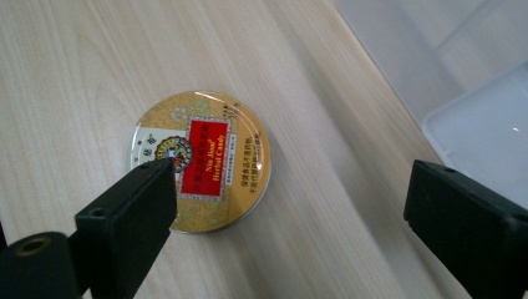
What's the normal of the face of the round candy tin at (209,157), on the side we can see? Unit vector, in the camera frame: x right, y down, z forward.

[0.07, -0.28, -0.96]

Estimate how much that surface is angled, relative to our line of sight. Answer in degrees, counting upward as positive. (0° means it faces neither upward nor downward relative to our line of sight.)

14

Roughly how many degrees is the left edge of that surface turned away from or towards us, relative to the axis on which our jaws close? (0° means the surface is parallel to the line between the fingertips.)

4° towards us

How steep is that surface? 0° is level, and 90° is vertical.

1°

